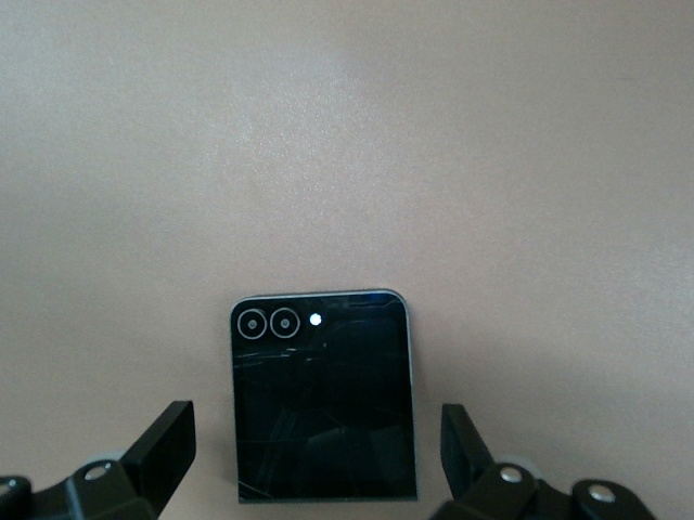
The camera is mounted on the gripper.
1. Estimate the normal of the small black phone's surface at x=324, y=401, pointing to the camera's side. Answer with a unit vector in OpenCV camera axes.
x=0.00, y=-0.03, z=-1.00
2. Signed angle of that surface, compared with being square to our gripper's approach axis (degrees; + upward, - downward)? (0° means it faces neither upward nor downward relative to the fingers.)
8
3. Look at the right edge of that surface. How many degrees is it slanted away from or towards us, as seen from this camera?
Towards by 3 deg.
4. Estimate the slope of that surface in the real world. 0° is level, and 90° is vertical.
4 deg.
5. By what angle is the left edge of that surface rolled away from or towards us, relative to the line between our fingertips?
0 deg.
